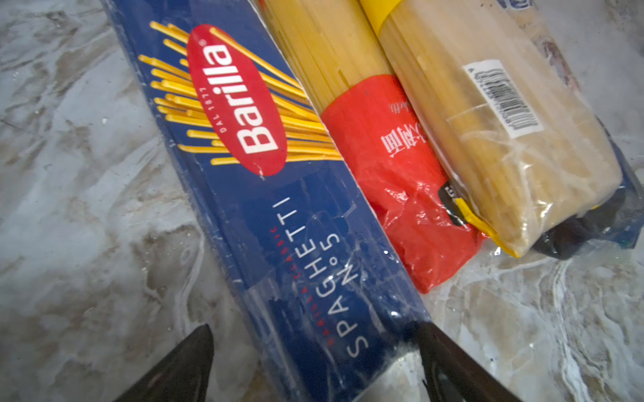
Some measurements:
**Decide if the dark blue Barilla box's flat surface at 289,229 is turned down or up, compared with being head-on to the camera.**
Up

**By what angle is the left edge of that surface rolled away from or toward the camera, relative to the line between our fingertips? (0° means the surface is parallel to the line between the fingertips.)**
Toward the camera by 5°

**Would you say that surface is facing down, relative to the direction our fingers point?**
No

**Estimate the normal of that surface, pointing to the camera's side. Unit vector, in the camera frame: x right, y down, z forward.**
(0.12, -0.30, -0.94)

